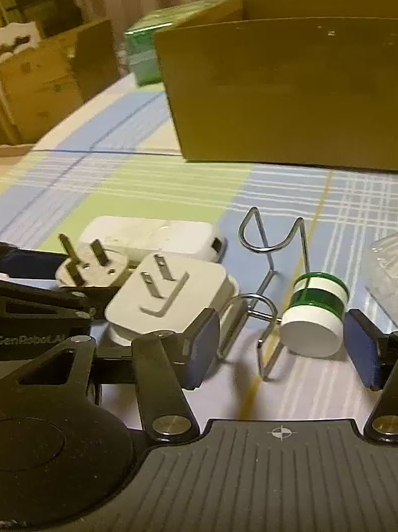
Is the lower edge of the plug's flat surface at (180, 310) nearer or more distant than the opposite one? Nearer.
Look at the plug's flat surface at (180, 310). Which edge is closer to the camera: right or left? The right edge.
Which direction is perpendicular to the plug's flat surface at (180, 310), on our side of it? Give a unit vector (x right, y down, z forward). [-0.23, -0.67, -0.71]
